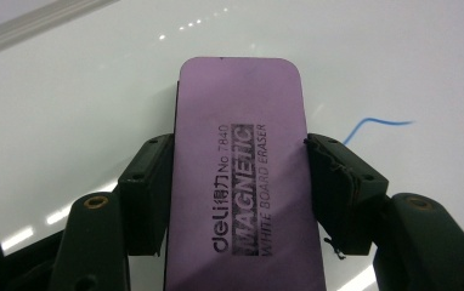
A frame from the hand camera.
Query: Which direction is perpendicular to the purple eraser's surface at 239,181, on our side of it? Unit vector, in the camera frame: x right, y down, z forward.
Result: x=0.07, y=-0.35, z=-0.93
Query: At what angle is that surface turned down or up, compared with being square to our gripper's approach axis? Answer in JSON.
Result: {"direction": "up", "degrees": 38}
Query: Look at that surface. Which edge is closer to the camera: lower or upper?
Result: the lower edge
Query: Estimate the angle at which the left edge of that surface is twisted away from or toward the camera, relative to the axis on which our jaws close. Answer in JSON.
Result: {"direction": "toward", "degrees": 1}
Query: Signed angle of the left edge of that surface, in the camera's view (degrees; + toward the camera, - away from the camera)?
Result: 6
